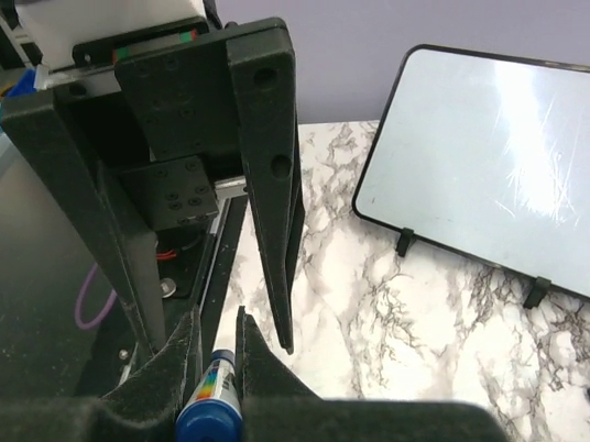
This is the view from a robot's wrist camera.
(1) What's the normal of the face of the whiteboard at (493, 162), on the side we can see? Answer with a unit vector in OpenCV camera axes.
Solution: (-0.45, 0.00, -0.89)
